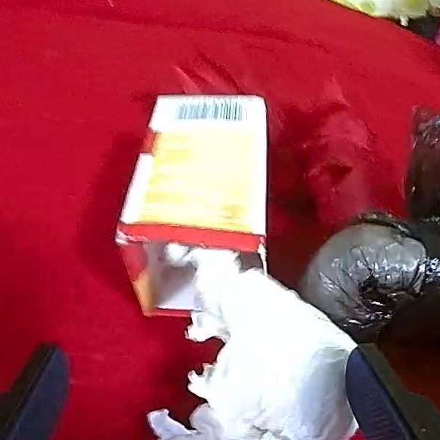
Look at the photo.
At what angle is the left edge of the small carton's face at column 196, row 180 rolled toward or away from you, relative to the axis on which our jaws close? 1 degree away from me
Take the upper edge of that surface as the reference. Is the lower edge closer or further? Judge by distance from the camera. Closer
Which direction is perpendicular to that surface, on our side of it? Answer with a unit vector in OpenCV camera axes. [0.02, -0.63, -0.77]
